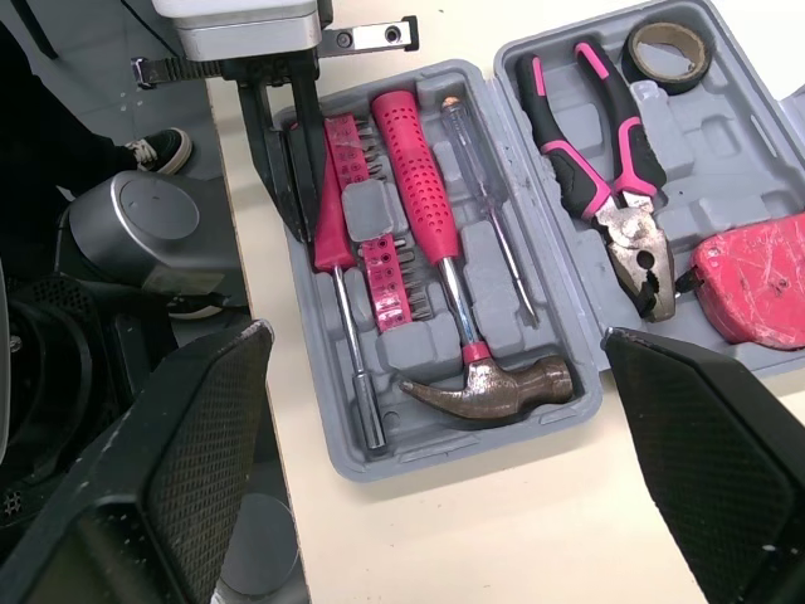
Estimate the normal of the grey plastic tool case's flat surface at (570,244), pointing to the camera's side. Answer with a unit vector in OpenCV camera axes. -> [-0.11, -0.31, -0.94]
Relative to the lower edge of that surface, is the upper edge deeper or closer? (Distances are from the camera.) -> deeper
